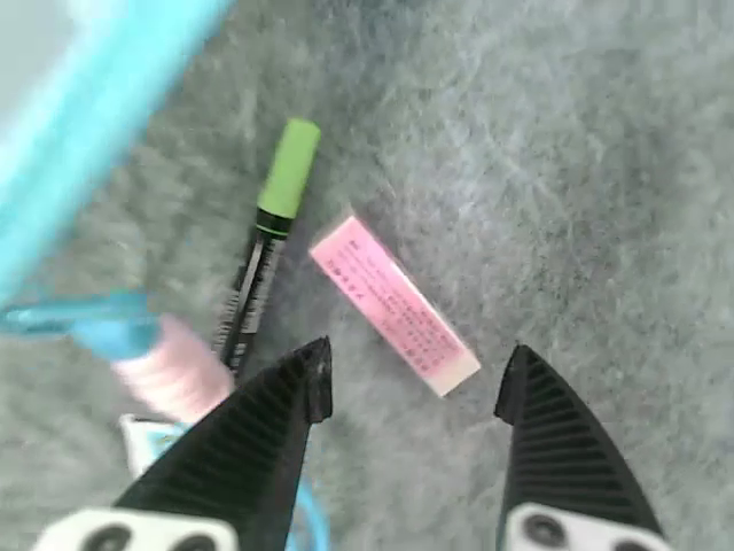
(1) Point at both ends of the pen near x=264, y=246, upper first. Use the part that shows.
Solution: x=305, y=120 and x=223, y=373
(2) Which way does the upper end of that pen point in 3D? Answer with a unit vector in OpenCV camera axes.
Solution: [0.33, -0.93, -0.15]
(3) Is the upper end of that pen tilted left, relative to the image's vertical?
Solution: nope
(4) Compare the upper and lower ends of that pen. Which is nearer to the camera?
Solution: upper
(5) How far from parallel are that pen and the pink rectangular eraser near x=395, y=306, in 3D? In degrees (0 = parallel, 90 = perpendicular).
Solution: 59°
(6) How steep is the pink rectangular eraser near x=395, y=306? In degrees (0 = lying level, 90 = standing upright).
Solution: 1°
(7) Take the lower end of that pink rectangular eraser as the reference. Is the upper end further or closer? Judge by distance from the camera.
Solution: closer
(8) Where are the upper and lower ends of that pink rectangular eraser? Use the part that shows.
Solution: x=330, y=231 and x=461, y=384
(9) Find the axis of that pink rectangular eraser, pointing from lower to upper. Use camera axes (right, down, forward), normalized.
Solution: [-0.64, -0.73, -0.24]
